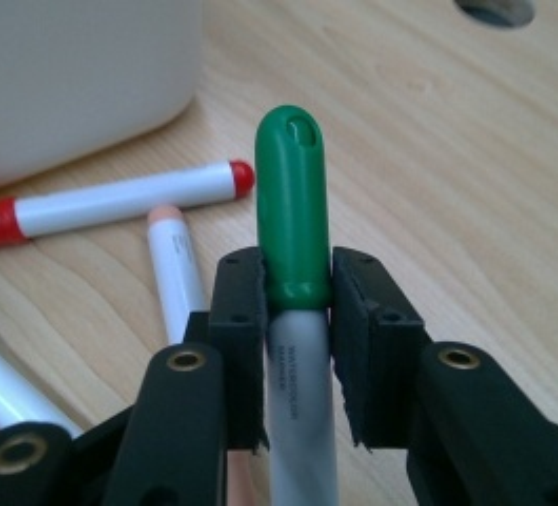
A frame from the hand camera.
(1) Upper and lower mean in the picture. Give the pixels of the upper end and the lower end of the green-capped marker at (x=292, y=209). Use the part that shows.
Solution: (x=290, y=105) and (x=294, y=309)
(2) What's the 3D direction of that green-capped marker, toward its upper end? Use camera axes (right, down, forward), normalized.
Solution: [-0.01, -0.99, 0.13]
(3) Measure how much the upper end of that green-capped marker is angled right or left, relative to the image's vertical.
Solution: 1 deg left.
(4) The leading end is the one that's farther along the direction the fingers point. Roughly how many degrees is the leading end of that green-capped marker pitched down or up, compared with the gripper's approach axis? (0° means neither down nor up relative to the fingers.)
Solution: 65 deg up.
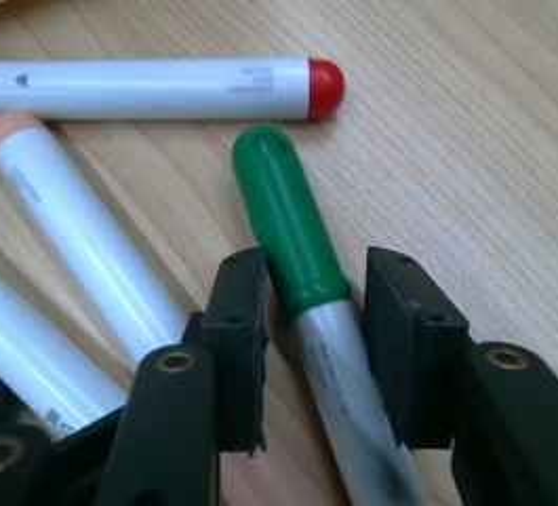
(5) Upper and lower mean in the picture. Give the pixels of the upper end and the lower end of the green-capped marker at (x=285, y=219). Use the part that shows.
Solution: (x=250, y=128) and (x=320, y=309)
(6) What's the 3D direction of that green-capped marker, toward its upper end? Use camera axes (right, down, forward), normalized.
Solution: [-0.34, -0.91, 0.25]
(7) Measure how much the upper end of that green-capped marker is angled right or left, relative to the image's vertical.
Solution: 21 deg left.
